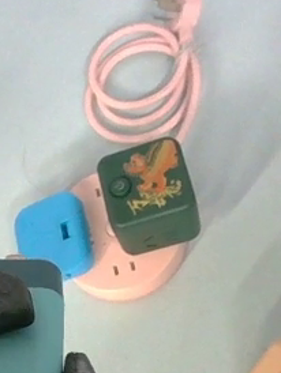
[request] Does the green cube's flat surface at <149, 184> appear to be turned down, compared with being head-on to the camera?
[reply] No.
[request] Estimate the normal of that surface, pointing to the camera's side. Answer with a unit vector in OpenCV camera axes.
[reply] (-0.18, -0.42, -0.89)
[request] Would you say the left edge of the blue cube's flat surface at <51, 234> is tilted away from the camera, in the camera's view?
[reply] Yes.
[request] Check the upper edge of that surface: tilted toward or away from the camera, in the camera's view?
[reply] Away.
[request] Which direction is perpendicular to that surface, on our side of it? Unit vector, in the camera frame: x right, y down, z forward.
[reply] (-0.25, -0.42, -0.87)
